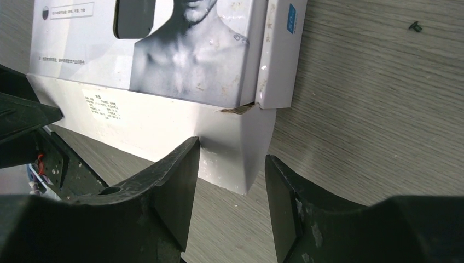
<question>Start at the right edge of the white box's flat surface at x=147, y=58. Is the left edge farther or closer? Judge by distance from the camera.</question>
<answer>Farther.</answer>
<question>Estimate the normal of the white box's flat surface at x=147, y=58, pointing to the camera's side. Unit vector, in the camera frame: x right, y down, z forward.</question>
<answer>(-0.50, 0.03, -0.87)</answer>
